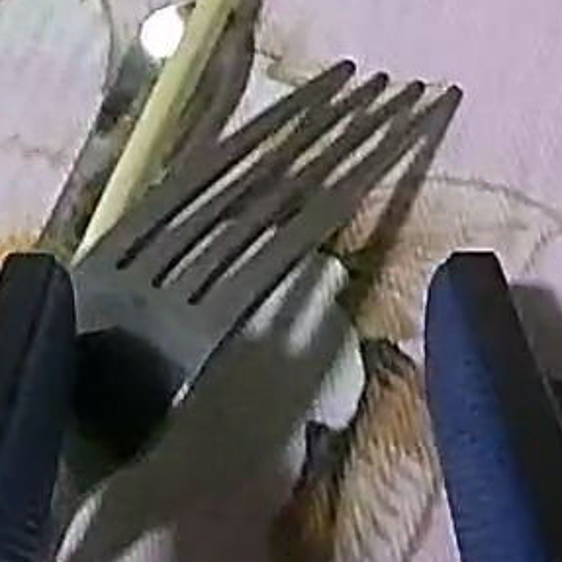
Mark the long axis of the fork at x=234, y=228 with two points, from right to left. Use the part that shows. x=411, y=48 and x=53, y=405
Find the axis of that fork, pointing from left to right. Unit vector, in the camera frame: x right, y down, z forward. (0.60, -0.64, 0.48)
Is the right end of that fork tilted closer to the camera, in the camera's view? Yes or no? no
